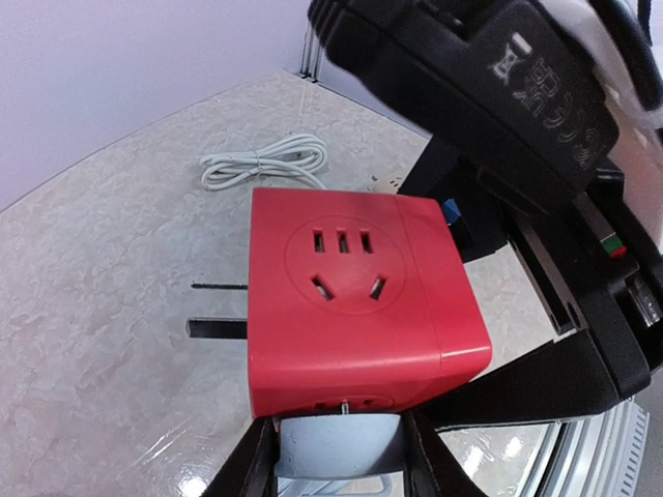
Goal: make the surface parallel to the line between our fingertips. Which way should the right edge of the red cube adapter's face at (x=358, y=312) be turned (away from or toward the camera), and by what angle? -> Turn it 8 degrees toward the camera.
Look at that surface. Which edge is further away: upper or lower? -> Upper.
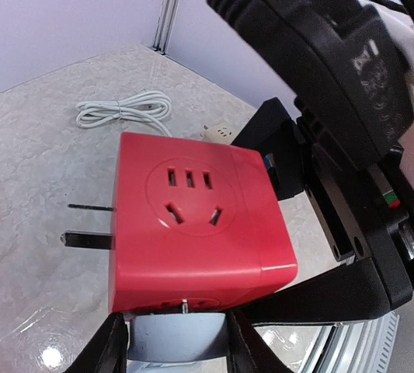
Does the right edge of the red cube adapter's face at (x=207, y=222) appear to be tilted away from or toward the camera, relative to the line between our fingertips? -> Away.
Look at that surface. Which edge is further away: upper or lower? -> Upper.
